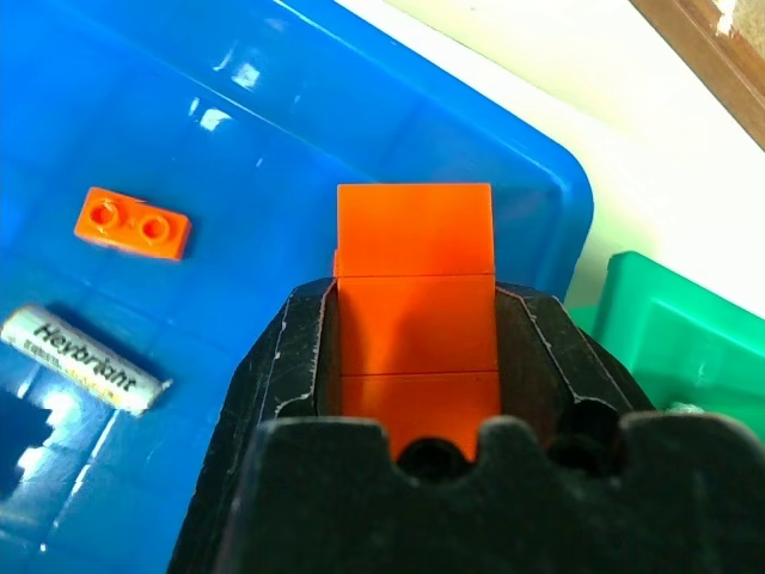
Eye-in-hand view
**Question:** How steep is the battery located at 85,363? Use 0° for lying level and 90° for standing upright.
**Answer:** 2°

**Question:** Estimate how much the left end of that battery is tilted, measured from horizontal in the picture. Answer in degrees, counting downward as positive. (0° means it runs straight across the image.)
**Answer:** -31

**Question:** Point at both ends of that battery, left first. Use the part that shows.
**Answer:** 9,317 and 154,404

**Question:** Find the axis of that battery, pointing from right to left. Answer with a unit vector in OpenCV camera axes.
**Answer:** [-0.79, -0.57, -0.20]

